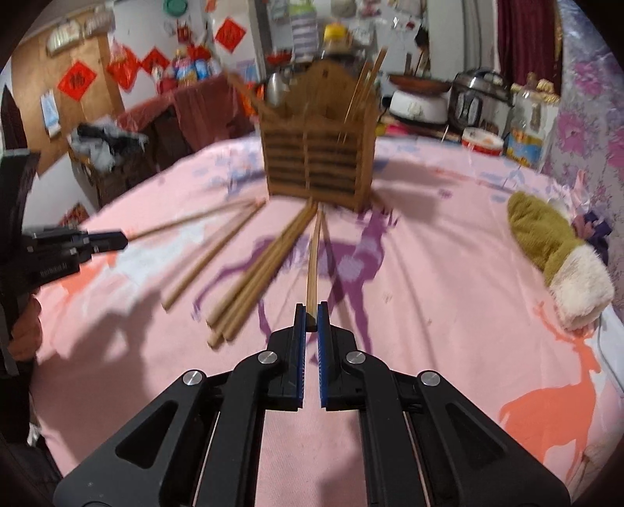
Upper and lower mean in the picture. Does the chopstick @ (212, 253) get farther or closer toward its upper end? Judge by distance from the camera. farther
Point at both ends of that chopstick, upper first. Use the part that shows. (266, 200) and (163, 308)
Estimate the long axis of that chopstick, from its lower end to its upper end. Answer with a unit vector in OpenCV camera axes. x=0.37, y=-0.63, z=0.68
